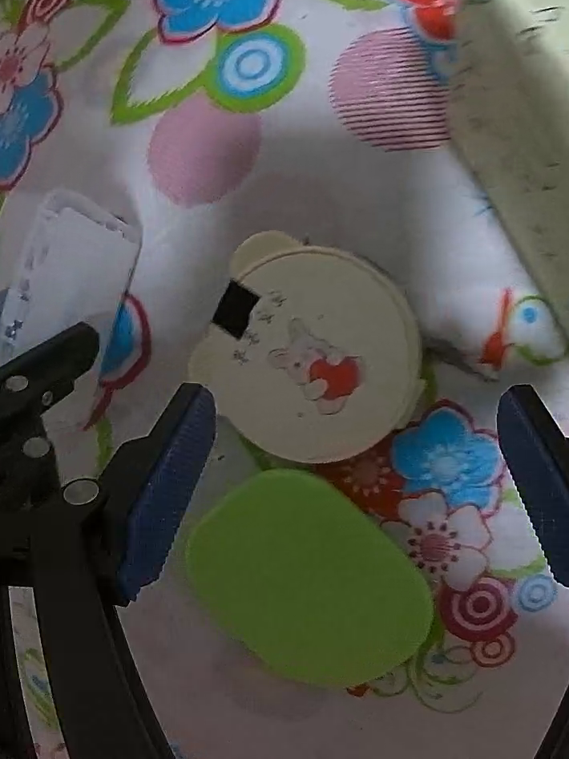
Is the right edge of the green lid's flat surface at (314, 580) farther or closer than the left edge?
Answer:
Closer
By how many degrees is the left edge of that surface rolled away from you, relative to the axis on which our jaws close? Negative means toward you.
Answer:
7
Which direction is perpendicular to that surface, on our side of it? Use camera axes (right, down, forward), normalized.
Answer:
[-0.26, -0.01, -0.97]
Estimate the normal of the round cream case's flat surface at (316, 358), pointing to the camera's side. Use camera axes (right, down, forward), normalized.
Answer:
[-0.31, 0.11, -0.94]
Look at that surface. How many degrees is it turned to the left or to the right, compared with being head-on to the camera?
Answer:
Left by 15°
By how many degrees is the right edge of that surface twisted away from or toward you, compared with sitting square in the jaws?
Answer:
Toward by 10°
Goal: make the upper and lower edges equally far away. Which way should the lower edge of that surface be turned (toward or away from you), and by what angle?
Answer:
Turn it toward me by 4°
